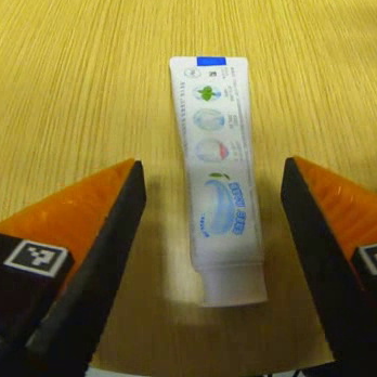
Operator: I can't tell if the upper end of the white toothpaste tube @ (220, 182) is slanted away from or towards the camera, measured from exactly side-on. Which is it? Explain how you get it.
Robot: Ends: upper (209, 55); lower (232, 305)
Axis, lower to upper (right, down, forward): [-0.04, -0.98, 0.19]
Result: Away from the camera
